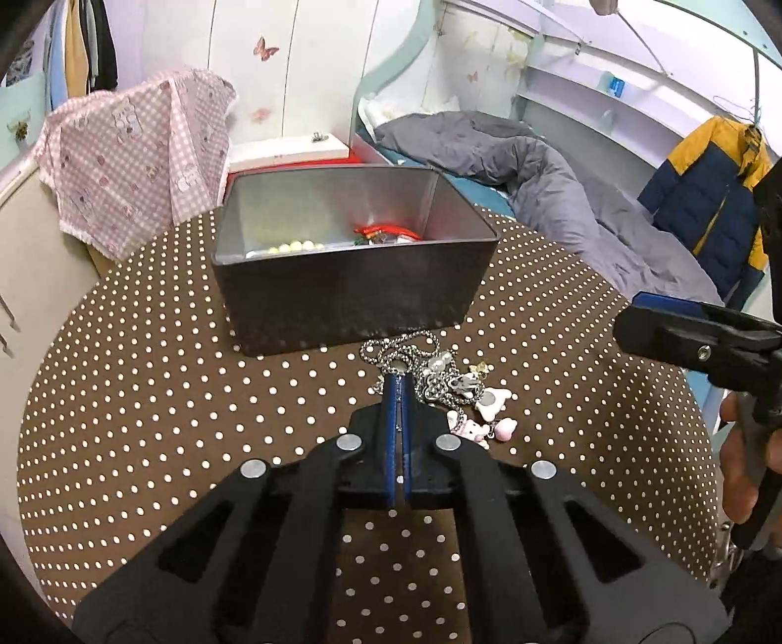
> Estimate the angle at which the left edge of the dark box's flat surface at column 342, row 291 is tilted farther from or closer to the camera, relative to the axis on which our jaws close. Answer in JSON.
{"direction": "closer", "degrees": 18}
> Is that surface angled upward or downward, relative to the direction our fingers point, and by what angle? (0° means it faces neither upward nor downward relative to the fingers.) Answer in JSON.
{"direction": "down", "degrees": 35}
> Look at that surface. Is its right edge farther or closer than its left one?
Farther
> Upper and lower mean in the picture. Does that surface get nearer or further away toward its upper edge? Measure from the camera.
Nearer
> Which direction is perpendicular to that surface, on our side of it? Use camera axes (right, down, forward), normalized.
[0.30, 0.76, -0.58]
